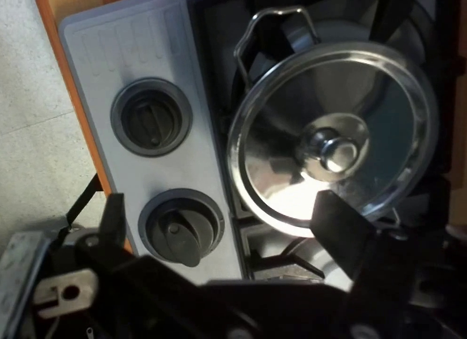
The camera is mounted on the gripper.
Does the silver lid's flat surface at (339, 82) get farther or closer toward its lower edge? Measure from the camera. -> farther
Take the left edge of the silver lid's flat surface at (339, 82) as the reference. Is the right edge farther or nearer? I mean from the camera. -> farther
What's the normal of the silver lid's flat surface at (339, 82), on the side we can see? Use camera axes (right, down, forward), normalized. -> [0.20, 0.40, -0.90]
